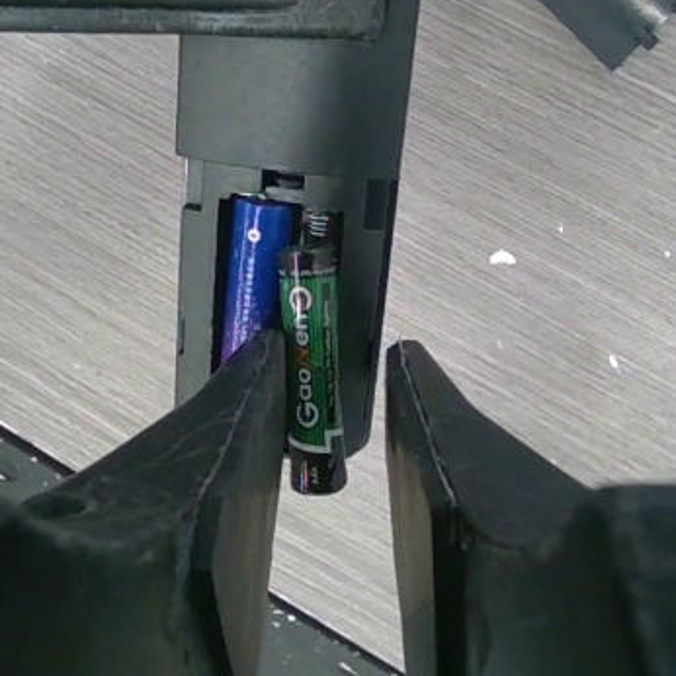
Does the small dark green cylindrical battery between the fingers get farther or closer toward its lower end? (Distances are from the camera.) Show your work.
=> Ends: lower (315, 493); upper (309, 246)
Axis, upper to lower (right, down, forward): (0.02, 0.97, 0.26)
Result: farther
